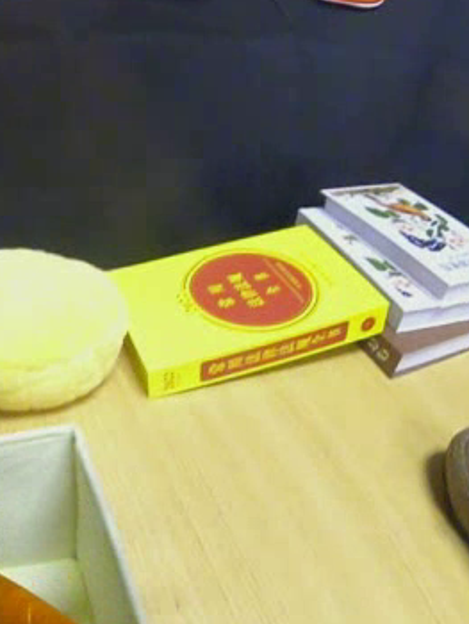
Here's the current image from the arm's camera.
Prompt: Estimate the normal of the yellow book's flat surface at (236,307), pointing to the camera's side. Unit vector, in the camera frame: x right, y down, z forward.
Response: [0.04, -0.75, -0.66]

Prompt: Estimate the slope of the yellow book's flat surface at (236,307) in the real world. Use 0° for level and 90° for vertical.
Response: 8 degrees

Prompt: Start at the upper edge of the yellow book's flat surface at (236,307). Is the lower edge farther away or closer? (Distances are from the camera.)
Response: closer

